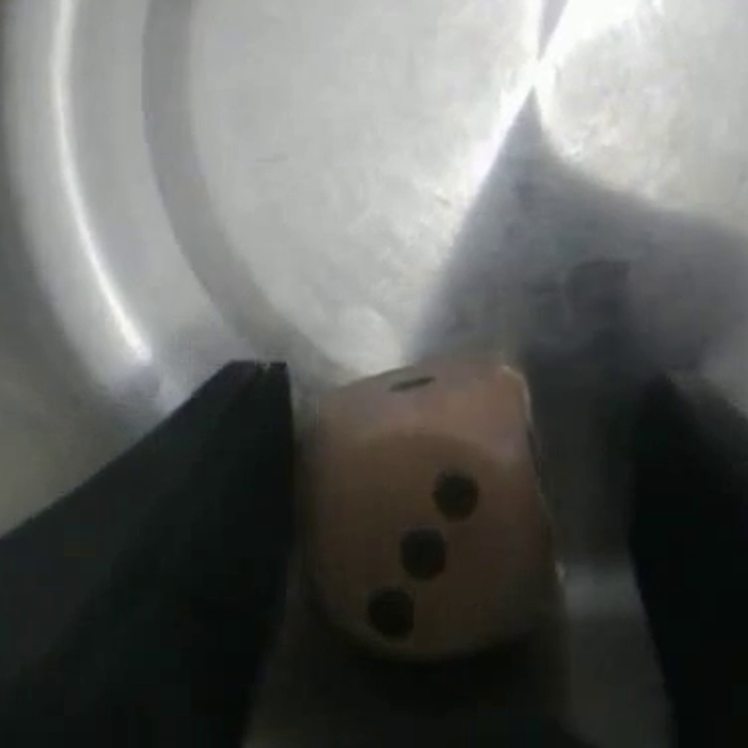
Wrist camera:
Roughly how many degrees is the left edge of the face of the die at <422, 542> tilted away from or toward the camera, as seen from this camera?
4° away
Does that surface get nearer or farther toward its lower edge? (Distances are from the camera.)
farther
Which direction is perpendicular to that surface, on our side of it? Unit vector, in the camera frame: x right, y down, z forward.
x=-0.11, y=0.17, z=-0.98
